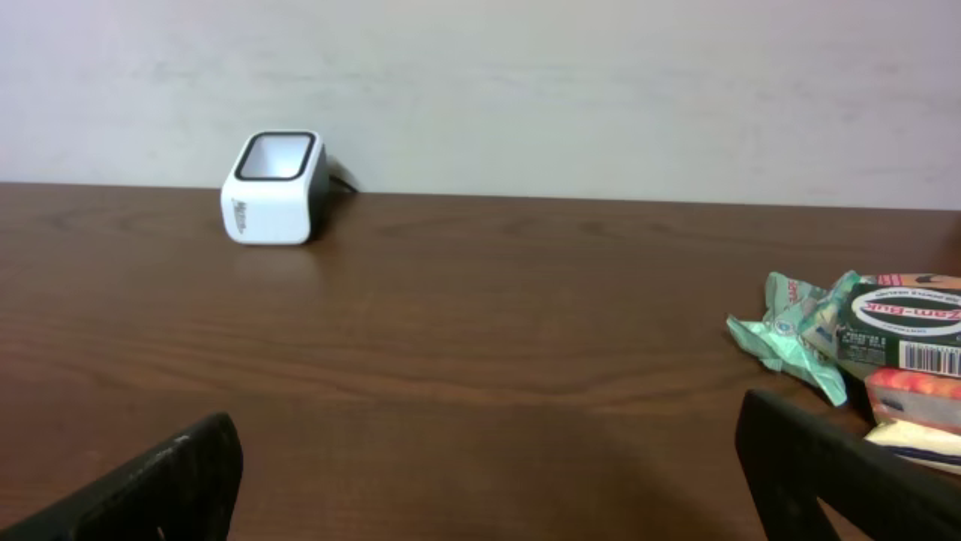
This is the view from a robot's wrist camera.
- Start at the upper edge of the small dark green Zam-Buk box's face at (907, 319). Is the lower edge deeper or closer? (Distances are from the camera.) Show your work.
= Normal (right, down, forward): x=-0.26, y=-0.89, z=-0.37
Result: Closer.
